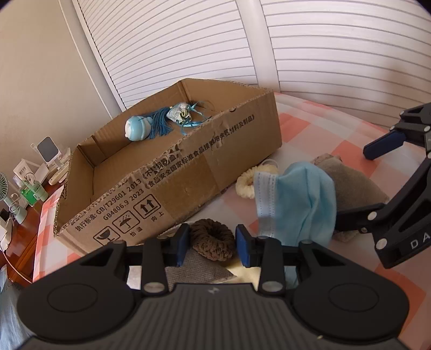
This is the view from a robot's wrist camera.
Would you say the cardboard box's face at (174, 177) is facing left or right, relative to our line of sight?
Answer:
right
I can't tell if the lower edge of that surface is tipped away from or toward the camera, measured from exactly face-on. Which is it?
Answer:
away from the camera
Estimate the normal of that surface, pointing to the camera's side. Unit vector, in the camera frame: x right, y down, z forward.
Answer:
x=0.54, y=0.43, z=-0.73
